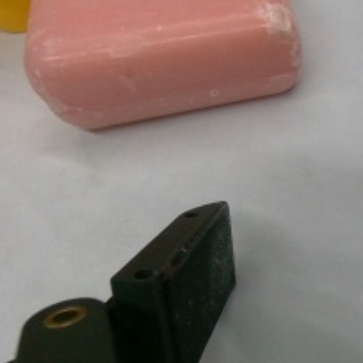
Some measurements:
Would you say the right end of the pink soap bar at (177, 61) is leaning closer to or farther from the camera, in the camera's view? closer
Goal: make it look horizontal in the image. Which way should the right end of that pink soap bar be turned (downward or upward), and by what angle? turn it 4° down
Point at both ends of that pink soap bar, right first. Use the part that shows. (300, 52) and (26, 72)
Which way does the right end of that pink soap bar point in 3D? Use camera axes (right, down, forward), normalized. (0.97, -0.14, -0.22)
